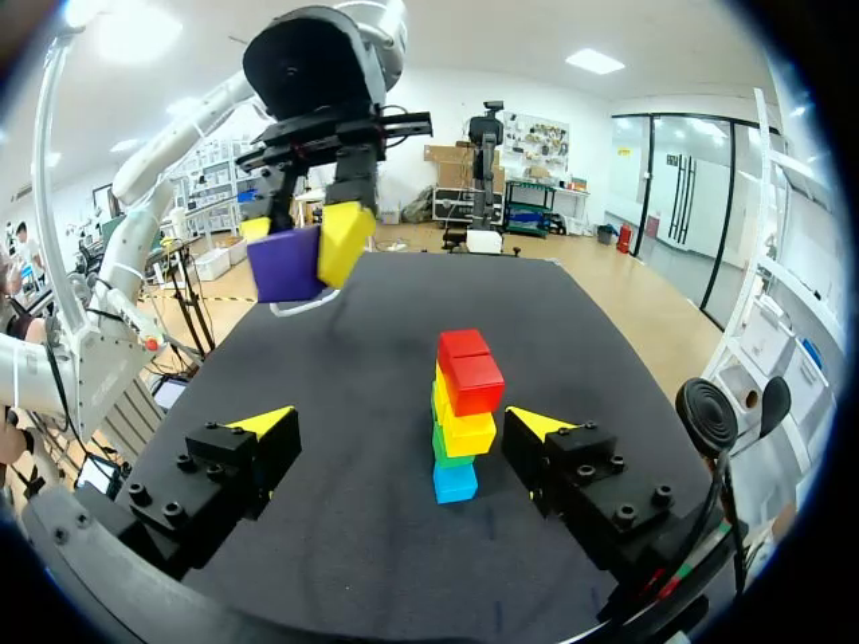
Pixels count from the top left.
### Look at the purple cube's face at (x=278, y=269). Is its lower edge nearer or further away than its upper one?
Further away.

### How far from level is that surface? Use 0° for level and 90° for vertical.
80 degrees.

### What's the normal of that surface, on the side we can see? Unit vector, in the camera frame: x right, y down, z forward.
[0.01, 0.39, -0.92]

